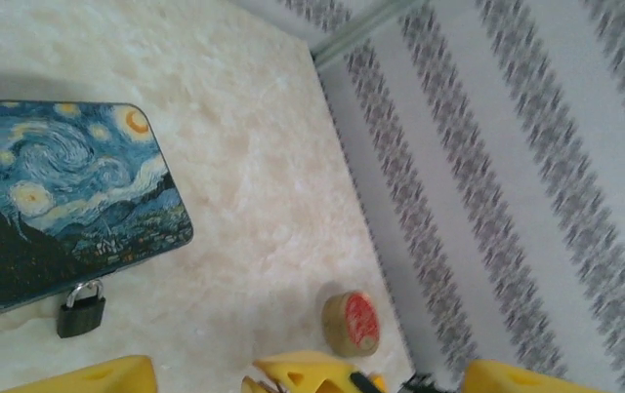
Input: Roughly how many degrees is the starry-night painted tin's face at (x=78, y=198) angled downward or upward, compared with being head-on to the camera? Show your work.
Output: Normal (right, down, forward): [0.77, -0.35, -0.53]
Result: 23° up.
